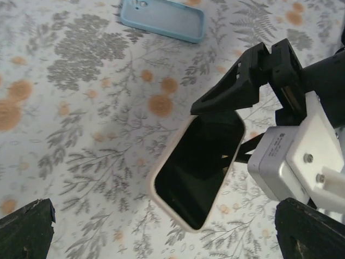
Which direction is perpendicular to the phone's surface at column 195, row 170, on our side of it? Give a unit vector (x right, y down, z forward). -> x=0.57, y=-0.24, z=-0.78
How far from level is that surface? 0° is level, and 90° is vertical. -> 21°
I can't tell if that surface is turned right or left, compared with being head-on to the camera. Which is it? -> right
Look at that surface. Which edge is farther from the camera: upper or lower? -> upper
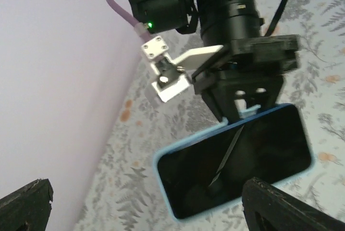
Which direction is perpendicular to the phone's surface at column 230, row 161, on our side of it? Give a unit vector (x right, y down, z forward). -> x=0.18, y=0.06, z=-0.98
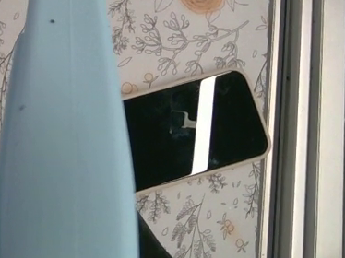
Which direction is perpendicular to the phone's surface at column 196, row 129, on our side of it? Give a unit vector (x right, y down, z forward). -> x=0.29, y=0.00, z=-0.96
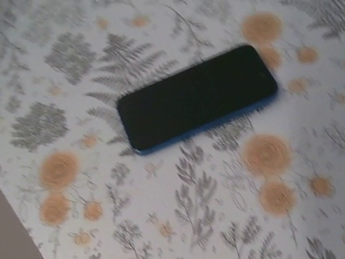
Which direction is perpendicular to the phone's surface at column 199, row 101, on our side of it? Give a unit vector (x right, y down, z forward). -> x=-0.15, y=-0.52, z=-0.84
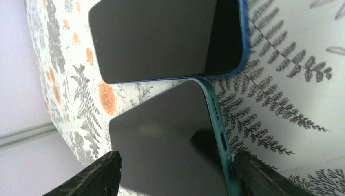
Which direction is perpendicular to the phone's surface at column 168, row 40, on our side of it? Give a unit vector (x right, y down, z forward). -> x=-0.68, y=0.23, z=-0.70
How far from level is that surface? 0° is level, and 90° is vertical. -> 1°
